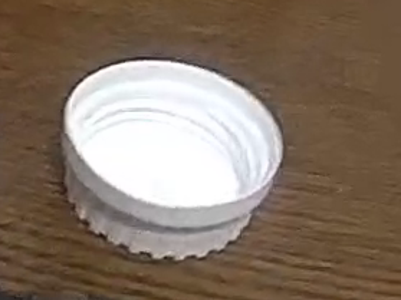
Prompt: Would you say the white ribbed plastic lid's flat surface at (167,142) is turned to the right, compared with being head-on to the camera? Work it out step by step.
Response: Normal (right, down, forward): x=0.22, y=-0.71, z=-0.67
Result: Yes

